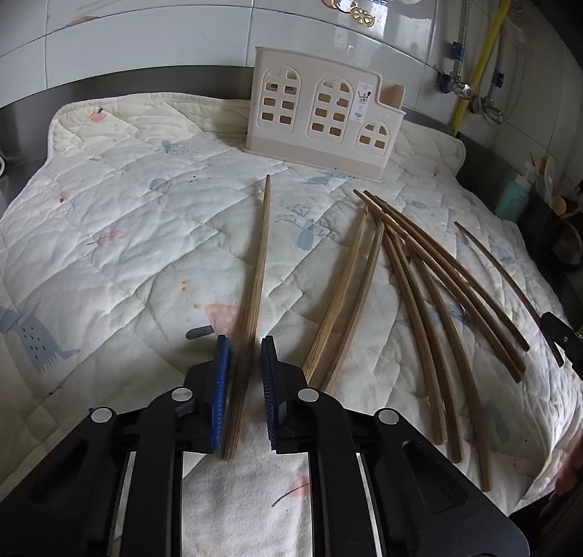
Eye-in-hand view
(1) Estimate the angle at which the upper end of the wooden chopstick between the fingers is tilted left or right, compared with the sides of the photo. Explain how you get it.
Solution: Ends: upper 272,175; lower 227,459
Result: 9° right
